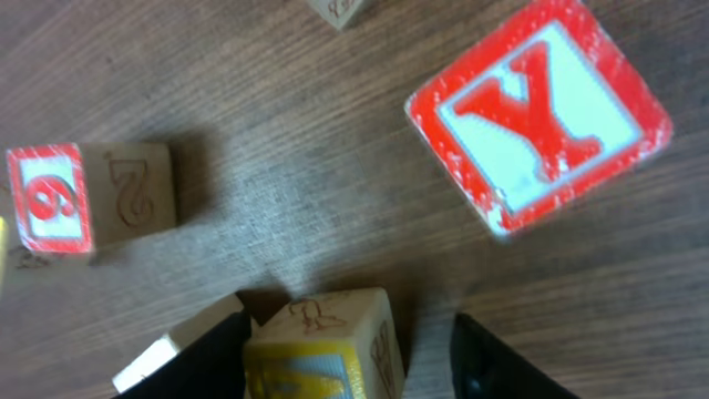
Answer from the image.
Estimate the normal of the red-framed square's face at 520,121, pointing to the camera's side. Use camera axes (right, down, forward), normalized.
x=-0.34, y=0.16, z=-0.93
